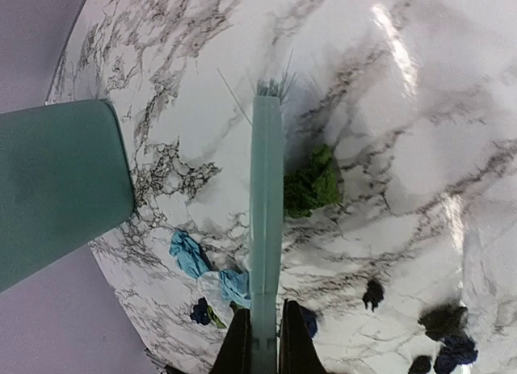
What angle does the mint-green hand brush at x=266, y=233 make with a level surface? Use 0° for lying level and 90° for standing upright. 32 degrees
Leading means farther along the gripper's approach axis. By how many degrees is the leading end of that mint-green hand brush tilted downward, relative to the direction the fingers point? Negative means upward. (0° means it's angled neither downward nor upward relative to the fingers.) -47
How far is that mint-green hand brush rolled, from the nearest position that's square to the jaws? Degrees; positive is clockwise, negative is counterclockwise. 3
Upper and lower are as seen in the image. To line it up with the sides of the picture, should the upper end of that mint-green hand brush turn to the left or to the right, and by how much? turn it 1 degree left
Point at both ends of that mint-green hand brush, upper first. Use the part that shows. x=268, y=92 and x=261, y=373
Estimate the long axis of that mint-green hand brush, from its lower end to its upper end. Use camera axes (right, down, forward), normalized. x=0.03, y=-0.97, z=0.26
